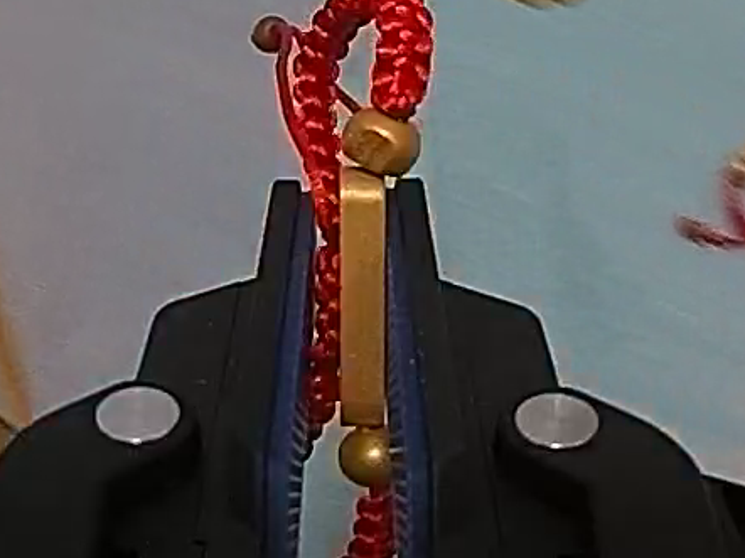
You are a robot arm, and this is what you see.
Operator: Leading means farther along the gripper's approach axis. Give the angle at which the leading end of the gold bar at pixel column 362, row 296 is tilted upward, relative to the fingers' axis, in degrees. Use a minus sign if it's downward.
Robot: 75
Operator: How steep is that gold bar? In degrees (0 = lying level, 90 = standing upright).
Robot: 39 degrees.
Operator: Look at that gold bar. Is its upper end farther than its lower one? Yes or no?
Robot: No.
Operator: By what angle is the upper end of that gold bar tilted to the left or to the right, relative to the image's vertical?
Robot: 0 degrees.
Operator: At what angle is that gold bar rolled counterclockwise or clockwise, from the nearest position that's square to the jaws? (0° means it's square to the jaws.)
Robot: 0 degrees.
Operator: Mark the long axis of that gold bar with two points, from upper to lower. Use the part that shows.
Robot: column 362, row 166 and column 361, row 427
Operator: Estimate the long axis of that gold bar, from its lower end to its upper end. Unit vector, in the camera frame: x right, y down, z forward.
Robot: x=0.01, y=-0.95, z=-0.30
